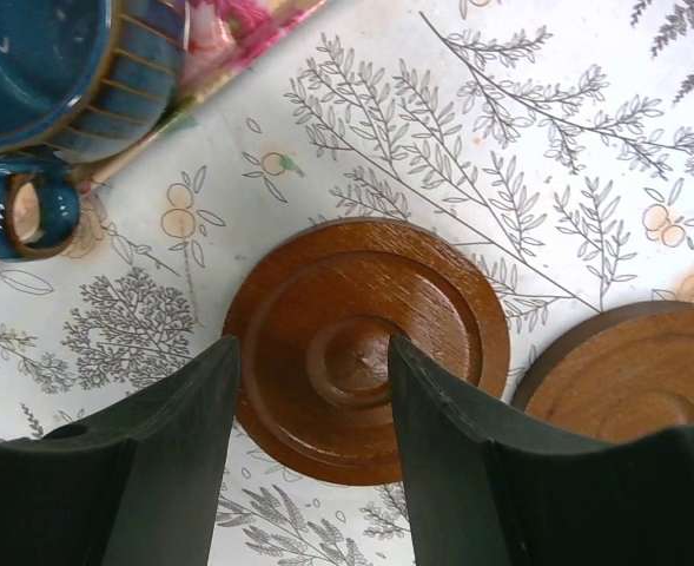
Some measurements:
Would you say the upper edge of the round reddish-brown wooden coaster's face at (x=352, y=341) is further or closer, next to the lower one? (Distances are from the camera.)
closer
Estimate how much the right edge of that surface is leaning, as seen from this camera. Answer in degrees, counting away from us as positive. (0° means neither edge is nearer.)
2
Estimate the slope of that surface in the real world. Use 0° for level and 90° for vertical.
2 degrees
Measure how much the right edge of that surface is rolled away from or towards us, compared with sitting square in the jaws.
2 degrees towards
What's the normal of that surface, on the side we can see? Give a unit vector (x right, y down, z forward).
x=0.02, y=0.25, z=-0.97
